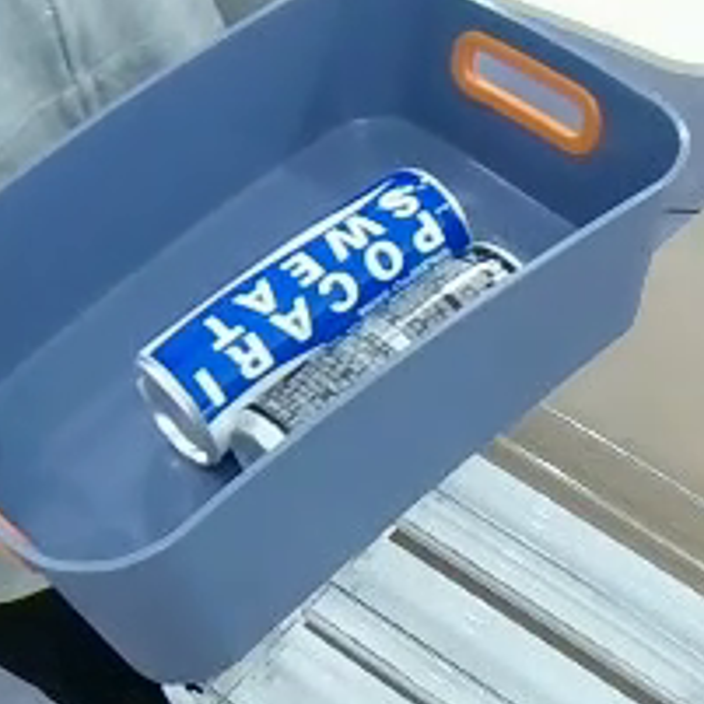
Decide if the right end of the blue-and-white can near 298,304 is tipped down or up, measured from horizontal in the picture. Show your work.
Ends: right 453,195; left 150,420
Result: Up
